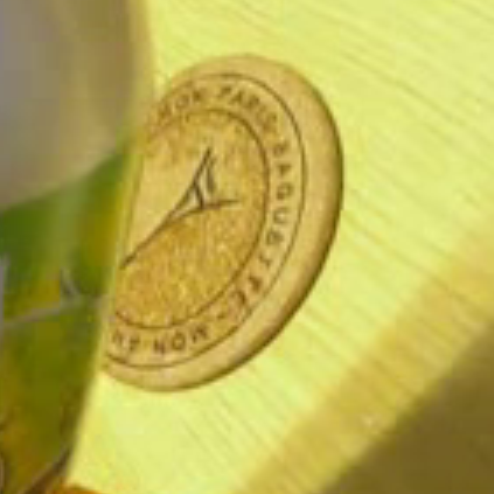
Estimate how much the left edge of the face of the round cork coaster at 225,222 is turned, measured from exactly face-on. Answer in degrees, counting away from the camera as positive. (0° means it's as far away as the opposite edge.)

42

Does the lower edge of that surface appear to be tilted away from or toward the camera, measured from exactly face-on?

toward

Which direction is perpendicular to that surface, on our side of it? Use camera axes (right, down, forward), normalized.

[-0.63, -0.27, -0.73]

